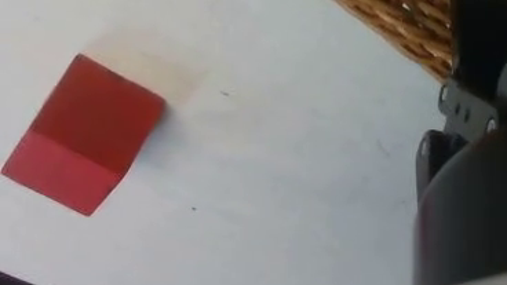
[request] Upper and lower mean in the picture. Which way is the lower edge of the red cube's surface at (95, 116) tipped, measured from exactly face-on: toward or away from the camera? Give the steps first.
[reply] Normal (right, down, forward): [0.45, -0.43, -0.78]
Result: toward the camera
